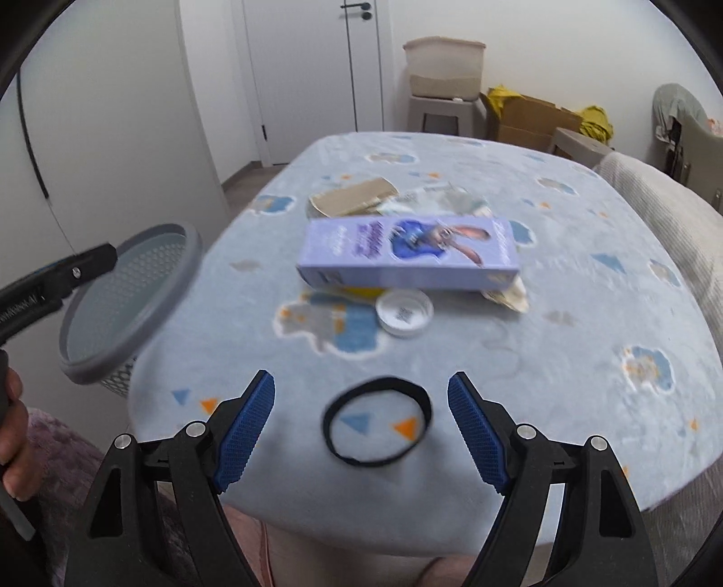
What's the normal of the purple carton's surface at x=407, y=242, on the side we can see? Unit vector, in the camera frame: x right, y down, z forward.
x=-0.19, y=-0.43, z=-0.88
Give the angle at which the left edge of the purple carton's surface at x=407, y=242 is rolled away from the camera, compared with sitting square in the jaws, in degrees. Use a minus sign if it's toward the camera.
11
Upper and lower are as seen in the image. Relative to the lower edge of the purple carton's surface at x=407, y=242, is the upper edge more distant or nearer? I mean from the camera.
more distant
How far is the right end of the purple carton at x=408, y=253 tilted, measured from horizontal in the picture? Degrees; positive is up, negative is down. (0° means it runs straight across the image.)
-2
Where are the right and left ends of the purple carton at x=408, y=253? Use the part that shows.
x=519, y=259 and x=297, y=252
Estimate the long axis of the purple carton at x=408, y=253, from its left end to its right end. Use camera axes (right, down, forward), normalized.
x=0.98, y=0.04, z=-0.21
